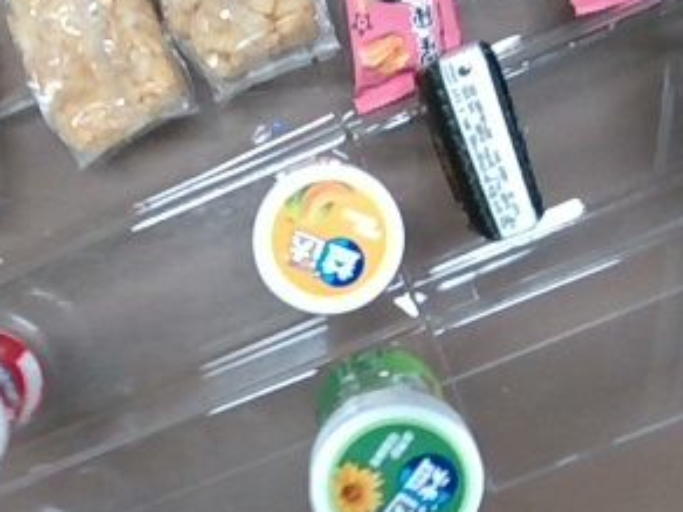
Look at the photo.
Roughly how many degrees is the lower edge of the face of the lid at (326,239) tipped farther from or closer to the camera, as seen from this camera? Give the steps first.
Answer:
Normal (right, down, forward): [0.03, 0.14, -0.99]
Result: 7° farther from the camera
